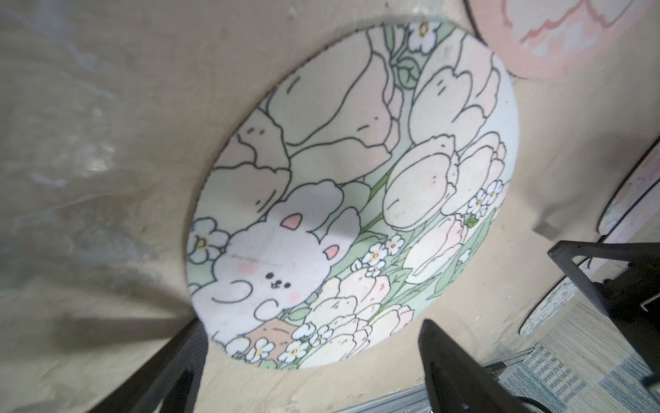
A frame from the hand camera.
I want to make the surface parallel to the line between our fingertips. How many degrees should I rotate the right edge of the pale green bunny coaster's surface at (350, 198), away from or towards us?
Turn it towards us by 23 degrees.
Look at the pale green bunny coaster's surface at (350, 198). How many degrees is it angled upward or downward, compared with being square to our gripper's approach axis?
Downward by 5 degrees.
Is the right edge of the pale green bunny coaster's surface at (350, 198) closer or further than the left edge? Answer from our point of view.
Further.
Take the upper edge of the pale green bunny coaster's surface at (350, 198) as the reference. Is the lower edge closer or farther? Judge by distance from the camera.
Farther.
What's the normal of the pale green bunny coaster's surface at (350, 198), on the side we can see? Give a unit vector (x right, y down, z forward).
[0.41, 0.50, -0.76]
